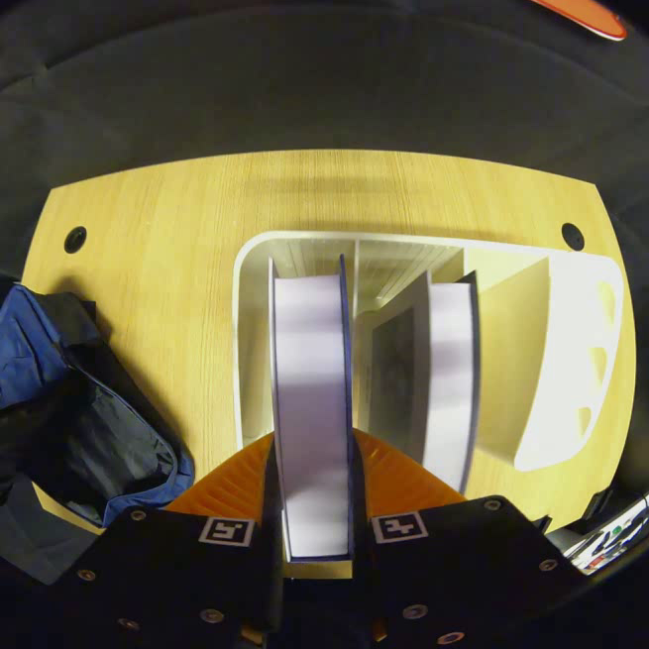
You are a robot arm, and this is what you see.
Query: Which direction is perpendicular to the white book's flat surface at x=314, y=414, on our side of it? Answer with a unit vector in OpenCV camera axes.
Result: x=0.08, y=-0.29, z=-0.95
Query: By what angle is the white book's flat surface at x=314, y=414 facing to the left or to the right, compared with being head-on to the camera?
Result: right by 3°
